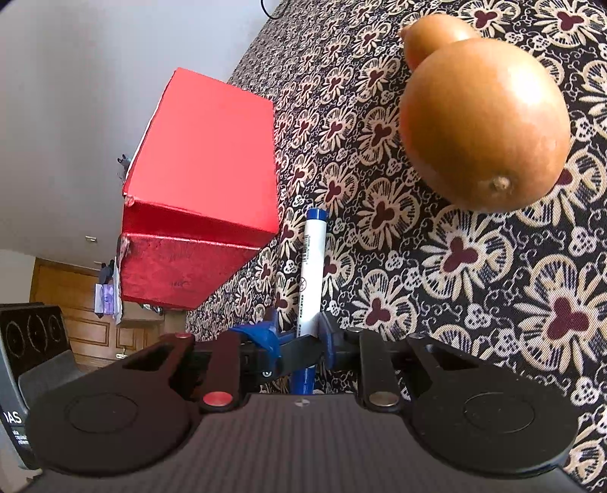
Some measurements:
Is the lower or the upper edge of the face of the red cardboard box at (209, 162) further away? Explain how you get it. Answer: Normal (right, down, forward): [0.57, -0.40, -0.71]
Result: Upper.
